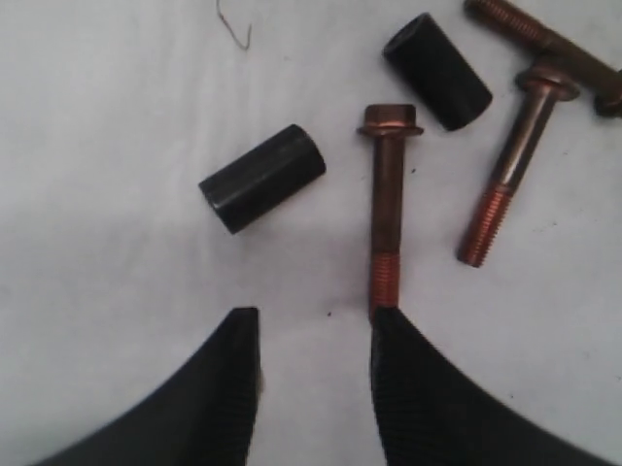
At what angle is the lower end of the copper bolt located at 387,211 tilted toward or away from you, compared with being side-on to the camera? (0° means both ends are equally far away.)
Away by 7°.
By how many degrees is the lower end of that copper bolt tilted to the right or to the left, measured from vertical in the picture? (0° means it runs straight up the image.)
Left by 2°.
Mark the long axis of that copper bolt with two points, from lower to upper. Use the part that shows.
384,318 and 391,104
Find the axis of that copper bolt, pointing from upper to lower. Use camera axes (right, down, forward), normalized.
(-0.01, 0.99, 0.17)
